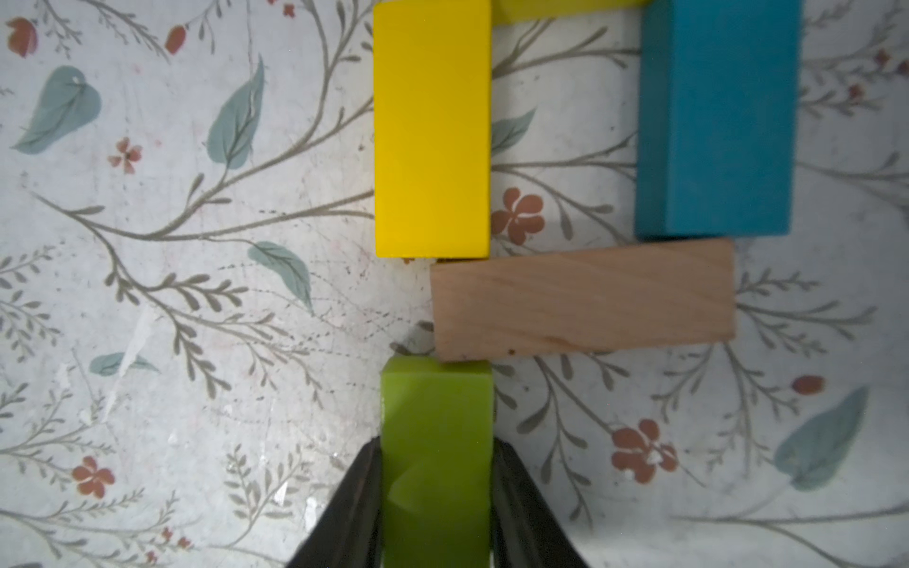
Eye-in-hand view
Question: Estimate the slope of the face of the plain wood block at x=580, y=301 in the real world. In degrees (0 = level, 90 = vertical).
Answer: 1°

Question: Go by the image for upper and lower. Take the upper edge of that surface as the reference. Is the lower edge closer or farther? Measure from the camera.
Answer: farther

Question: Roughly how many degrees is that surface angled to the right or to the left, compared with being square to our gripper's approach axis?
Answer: 3° left

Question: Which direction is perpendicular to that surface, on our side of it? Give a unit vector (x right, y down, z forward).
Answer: [-0.02, 0.09, -1.00]

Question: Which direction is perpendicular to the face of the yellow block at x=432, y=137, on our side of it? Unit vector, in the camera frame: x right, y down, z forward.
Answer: [-0.03, 0.07, -1.00]

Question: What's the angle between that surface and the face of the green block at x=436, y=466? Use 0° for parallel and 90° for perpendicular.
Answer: 1°

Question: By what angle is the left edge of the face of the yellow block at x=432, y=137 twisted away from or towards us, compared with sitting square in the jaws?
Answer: 4° away

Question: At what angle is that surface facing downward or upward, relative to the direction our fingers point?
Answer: 23° up

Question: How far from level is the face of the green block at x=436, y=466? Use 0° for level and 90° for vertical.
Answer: 1°

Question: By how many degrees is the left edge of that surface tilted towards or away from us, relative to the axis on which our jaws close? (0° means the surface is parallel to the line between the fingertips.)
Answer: 3° away

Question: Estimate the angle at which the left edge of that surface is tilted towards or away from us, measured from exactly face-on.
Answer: 4° away

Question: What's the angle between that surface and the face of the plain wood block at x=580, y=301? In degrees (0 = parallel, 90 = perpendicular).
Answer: 2°

